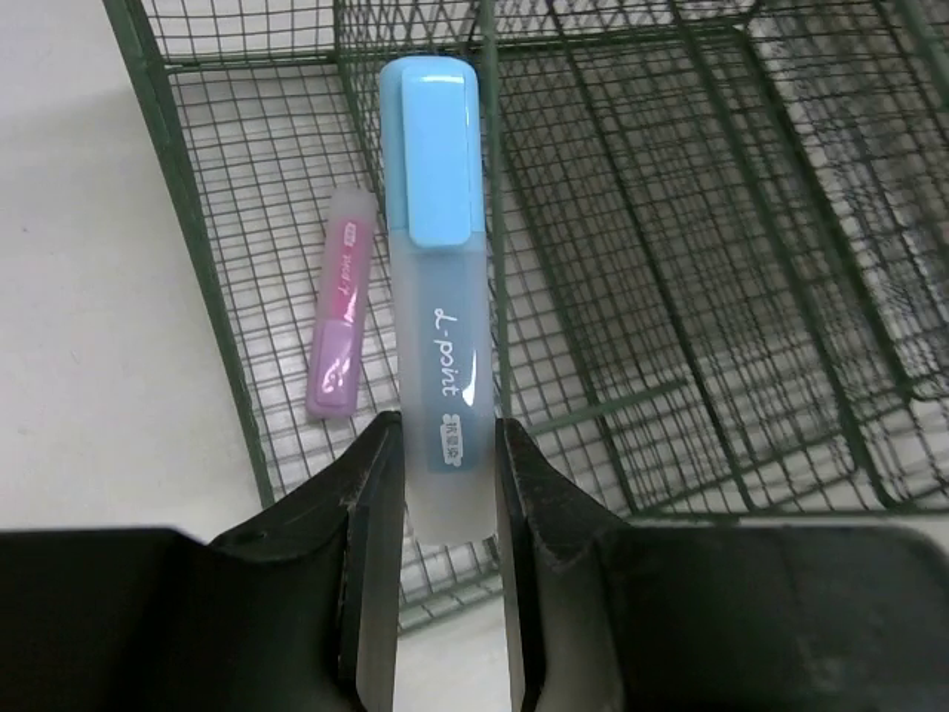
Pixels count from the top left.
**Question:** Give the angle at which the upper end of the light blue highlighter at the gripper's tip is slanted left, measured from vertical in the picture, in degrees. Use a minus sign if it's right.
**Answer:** 4

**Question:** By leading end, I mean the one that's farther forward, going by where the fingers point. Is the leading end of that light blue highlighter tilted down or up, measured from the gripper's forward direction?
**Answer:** up

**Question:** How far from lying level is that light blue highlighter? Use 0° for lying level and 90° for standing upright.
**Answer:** 21 degrees

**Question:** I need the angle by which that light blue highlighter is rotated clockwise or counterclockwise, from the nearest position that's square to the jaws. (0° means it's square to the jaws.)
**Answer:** counterclockwise by 4 degrees

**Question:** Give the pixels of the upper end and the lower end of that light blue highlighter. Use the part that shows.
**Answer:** (424, 56) and (454, 545)

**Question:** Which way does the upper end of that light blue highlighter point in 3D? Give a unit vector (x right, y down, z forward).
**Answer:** x=-0.05, y=-0.99, z=-0.12

